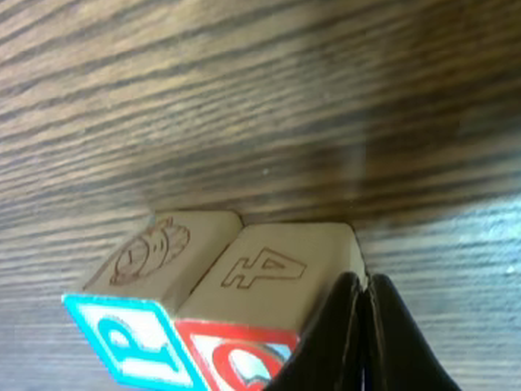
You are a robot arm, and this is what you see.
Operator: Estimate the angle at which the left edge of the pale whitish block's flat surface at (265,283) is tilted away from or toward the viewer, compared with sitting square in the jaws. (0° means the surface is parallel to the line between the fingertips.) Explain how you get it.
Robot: Normal (right, down, forward): (-0.31, -0.83, -0.46)
Line between the fingertips: (0.98, 0.02, -0.21)
Result: Away from the viewer by 13°.
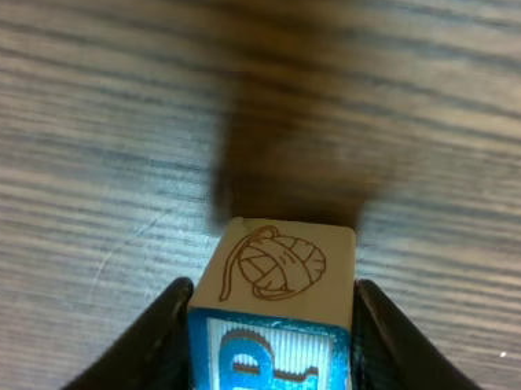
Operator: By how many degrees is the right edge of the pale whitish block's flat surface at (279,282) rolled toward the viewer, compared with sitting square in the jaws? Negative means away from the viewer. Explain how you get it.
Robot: Normal (right, down, forward): (0.04, -0.86, -0.50)
Line between the fingertips: (1.00, 0.01, -0.03)
Result: -3
